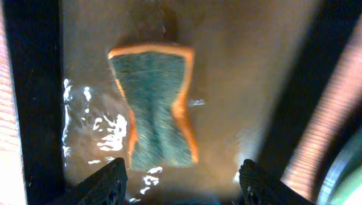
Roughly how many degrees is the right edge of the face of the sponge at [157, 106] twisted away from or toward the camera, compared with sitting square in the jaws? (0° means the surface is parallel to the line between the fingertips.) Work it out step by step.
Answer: Normal (right, down, forward): (0.11, 0.34, -0.93)
Line between the fingertips: (1.00, 0.01, -0.01)
Result: 7 degrees away
